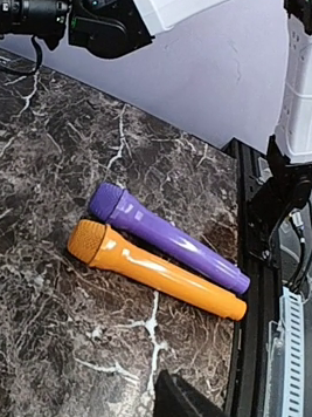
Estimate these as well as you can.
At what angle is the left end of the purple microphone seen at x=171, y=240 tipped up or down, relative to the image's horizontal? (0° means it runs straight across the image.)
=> 31 deg up
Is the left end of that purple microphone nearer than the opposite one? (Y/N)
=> Y
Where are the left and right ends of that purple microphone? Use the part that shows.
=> x=93, y=195 and x=248, y=287
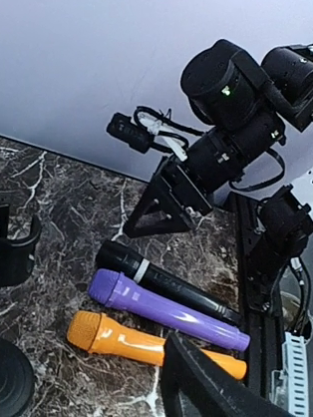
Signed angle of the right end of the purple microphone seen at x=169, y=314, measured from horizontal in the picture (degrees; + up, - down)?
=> -23
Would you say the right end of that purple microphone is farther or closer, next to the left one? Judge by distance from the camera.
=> farther
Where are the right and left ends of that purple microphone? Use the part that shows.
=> x=248, y=345 and x=92, y=280
